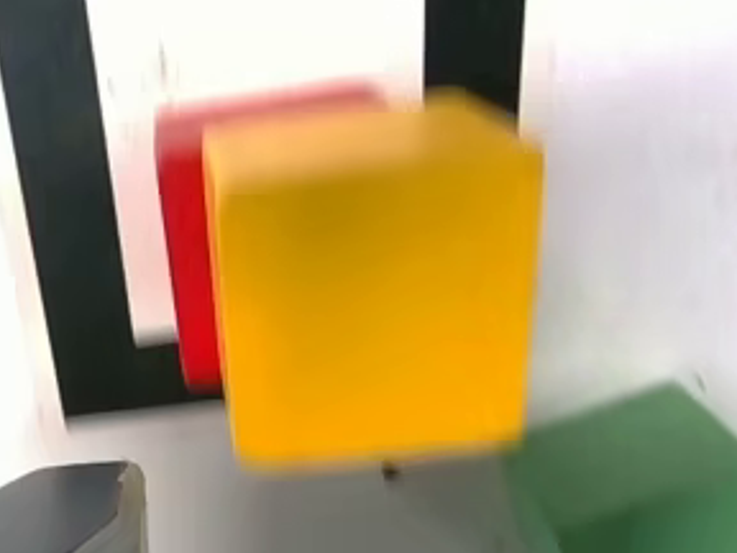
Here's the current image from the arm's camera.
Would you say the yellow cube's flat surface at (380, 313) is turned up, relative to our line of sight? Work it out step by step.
Normal (right, down, forward): x=0.17, y=0.36, z=-0.92
Result: No.
